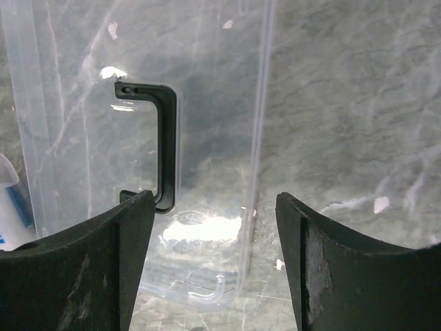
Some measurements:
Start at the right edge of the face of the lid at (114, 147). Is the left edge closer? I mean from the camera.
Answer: no
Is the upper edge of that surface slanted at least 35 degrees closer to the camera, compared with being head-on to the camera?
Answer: no
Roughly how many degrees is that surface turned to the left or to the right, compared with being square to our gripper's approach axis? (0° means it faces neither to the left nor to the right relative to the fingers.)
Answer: 20 degrees to the left
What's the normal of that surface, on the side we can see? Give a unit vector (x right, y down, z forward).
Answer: [-0.30, 0.28, -0.91]
